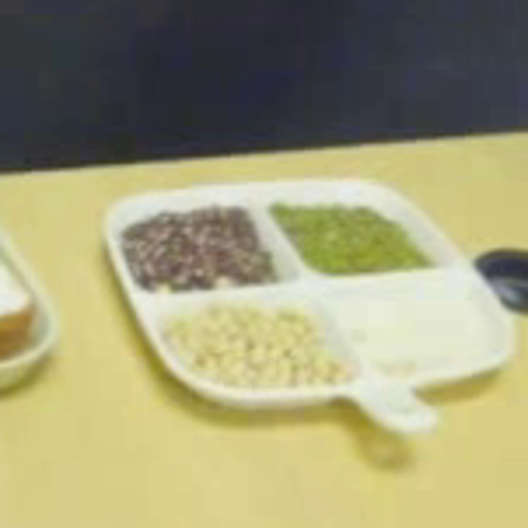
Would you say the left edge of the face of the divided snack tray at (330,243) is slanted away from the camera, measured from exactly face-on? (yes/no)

no

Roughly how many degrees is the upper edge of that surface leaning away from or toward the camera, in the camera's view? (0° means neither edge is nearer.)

away from the camera by 59 degrees

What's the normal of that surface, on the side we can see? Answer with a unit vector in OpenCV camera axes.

[0.14, -0.83, -0.54]

